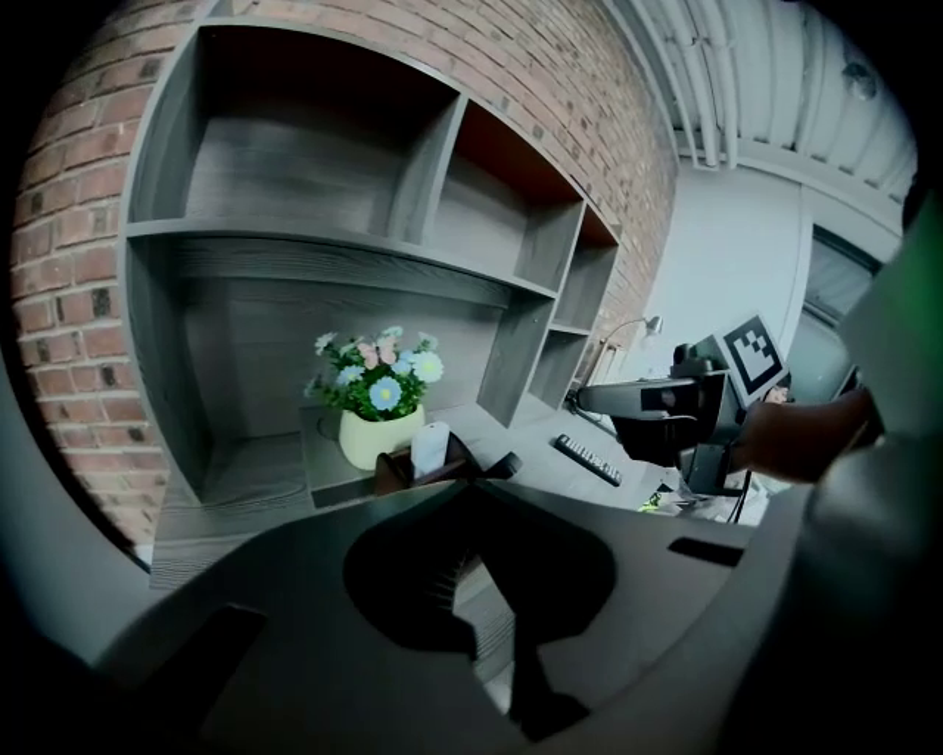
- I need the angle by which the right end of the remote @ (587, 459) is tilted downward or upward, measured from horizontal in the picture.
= 33° down
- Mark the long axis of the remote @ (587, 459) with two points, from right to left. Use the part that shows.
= (621, 482) and (554, 438)
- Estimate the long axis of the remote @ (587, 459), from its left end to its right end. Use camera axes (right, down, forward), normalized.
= (0.72, 0.47, -0.50)
